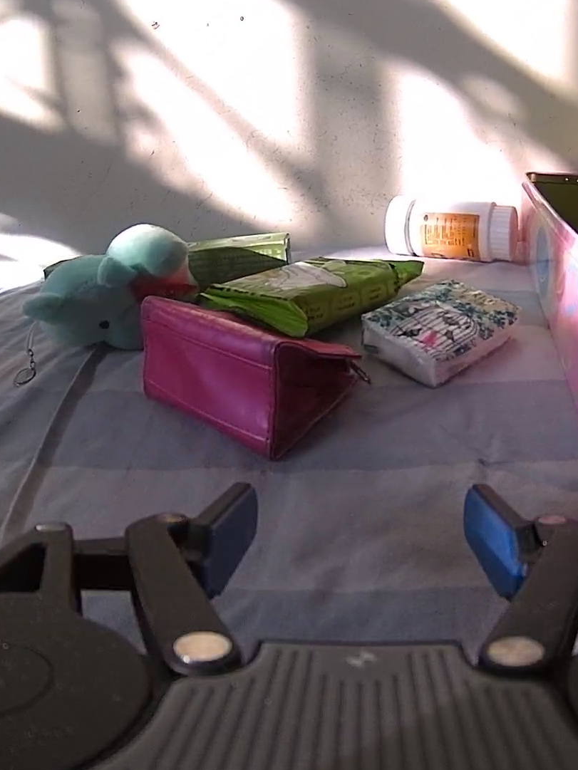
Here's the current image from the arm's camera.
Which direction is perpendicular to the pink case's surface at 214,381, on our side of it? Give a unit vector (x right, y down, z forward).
(-0.67, 0.20, -0.71)
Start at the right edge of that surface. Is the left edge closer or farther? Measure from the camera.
farther
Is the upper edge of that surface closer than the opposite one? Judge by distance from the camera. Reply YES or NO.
YES
